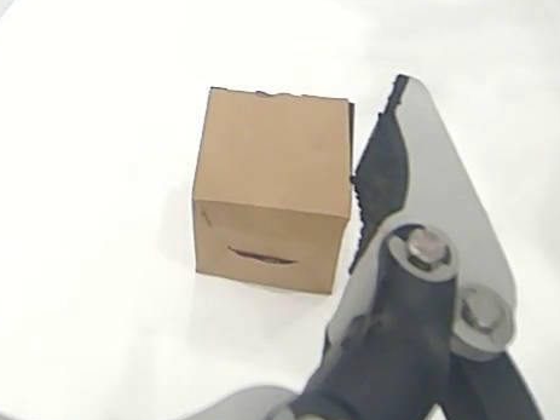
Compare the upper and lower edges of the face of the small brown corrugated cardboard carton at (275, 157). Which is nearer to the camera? The lower edge.
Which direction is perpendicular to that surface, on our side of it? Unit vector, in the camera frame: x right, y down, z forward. (0.02, -0.46, -0.89)
